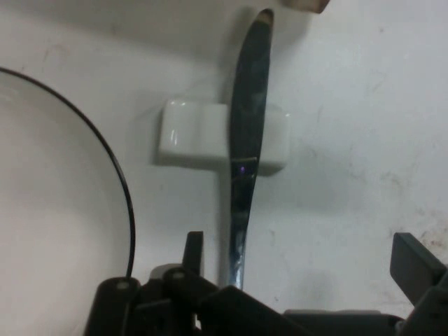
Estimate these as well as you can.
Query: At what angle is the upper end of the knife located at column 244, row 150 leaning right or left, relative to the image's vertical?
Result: right by 5 degrees
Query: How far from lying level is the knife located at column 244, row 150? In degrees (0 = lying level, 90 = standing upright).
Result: 10 degrees
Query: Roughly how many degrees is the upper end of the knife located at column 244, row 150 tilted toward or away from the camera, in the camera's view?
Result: 0 degrees
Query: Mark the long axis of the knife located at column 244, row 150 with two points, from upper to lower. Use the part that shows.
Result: column 256, row 8 and column 233, row 288
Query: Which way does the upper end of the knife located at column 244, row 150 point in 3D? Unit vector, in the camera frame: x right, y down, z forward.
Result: (0.08, -1.00, -0.05)
